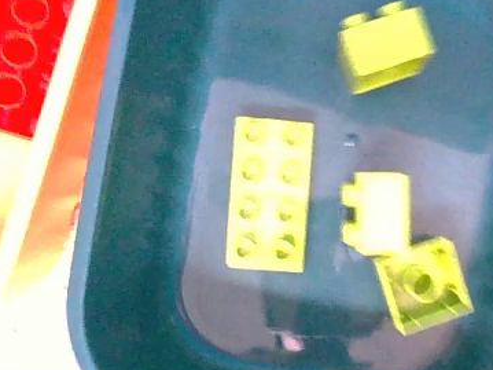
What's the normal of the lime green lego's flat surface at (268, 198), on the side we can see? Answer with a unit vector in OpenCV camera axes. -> (-0.11, -0.06, -0.99)
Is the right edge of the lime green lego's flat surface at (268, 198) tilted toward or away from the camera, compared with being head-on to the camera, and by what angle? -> 4 degrees toward
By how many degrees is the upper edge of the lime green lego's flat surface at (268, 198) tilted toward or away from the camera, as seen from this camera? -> 2 degrees away
